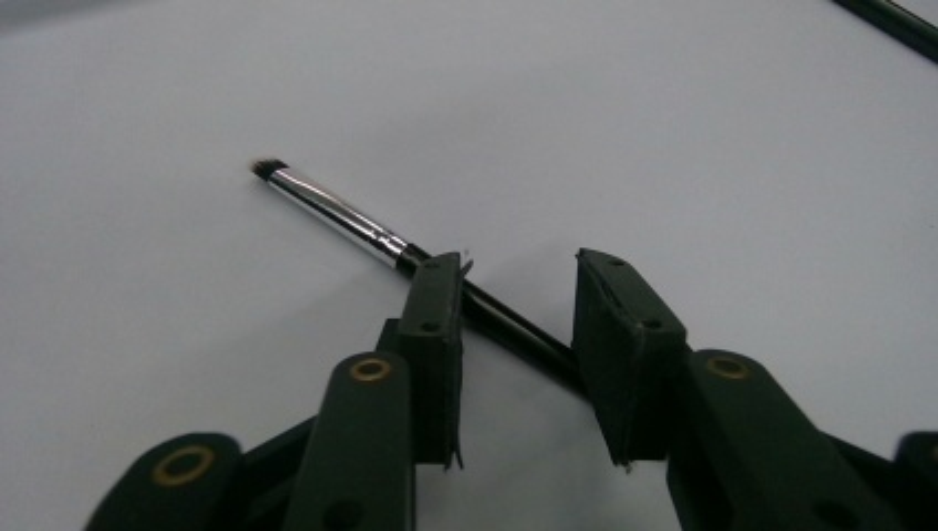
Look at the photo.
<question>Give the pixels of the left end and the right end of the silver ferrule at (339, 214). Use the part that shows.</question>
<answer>(273, 171) and (401, 254)</answer>
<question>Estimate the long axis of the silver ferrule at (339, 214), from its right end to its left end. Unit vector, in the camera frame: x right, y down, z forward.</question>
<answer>x=-0.83, y=-0.53, z=0.18</answer>
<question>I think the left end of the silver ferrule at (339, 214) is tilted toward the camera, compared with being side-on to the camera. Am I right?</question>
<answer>no</answer>
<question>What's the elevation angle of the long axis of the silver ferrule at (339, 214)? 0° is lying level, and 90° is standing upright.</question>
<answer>2°</answer>
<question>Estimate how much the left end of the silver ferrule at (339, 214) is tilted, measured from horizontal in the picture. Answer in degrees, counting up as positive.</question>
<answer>33</answer>
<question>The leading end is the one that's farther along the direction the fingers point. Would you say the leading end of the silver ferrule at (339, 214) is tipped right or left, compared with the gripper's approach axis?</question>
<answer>left</answer>
